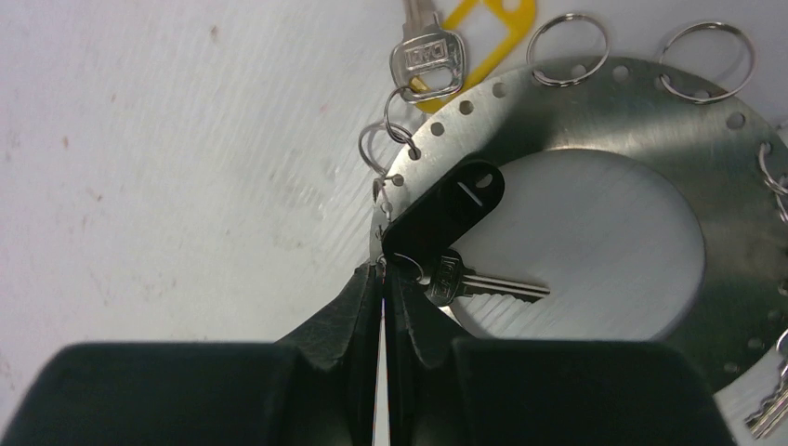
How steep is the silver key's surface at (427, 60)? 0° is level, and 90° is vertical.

1°

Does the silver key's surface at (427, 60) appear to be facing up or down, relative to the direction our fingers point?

up

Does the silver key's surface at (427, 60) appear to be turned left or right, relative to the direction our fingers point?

left

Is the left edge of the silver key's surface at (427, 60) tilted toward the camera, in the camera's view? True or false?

false

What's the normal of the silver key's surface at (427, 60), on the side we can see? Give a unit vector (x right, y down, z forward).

[-0.30, 0.32, -0.90]

